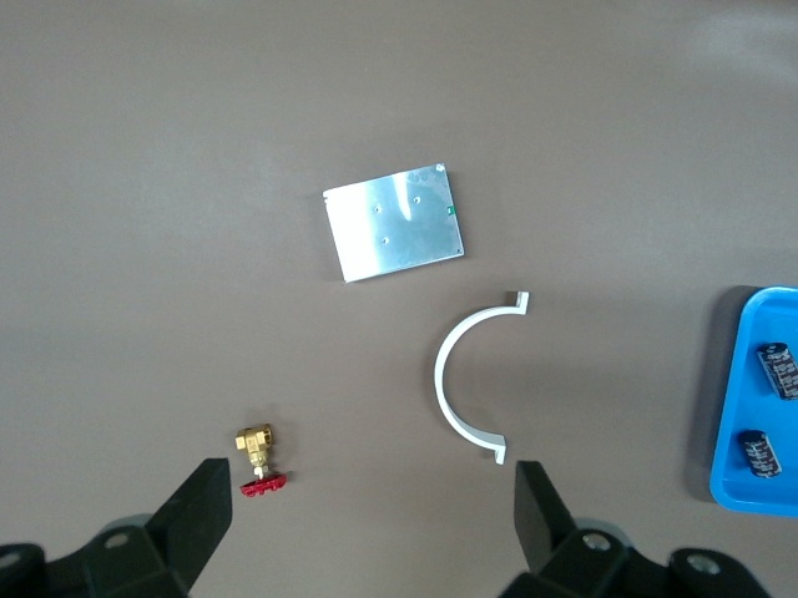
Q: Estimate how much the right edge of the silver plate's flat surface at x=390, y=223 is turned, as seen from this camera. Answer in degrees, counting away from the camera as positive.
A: 0
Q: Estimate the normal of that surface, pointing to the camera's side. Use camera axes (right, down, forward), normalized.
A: [0.01, 0.11, -0.99]
